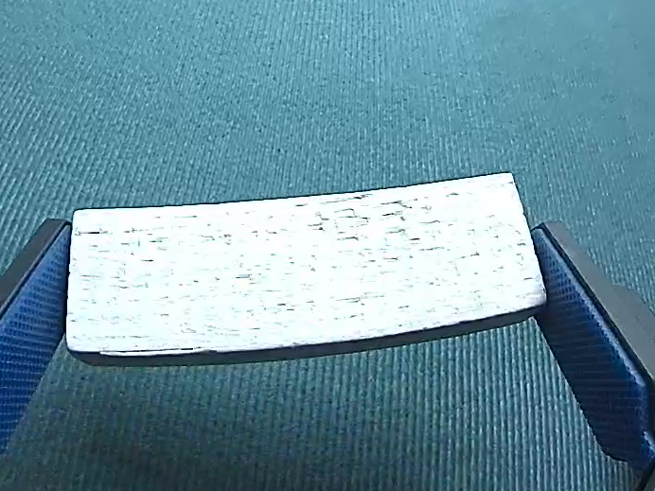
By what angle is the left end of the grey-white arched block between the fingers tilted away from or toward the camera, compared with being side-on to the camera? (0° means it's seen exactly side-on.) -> Toward by 3°.
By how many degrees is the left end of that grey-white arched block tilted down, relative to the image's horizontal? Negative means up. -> 7
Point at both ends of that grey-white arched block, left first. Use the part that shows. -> (x=62, y=292) and (x=536, y=237)
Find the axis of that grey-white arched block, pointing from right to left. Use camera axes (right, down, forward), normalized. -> [-0.99, 0.12, -0.09]
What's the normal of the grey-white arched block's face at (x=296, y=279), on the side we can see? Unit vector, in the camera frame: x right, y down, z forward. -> [0.03, -0.42, -0.91]
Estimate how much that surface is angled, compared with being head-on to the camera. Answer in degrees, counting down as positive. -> -22
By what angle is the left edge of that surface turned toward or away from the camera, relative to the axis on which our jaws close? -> Away by 1°.
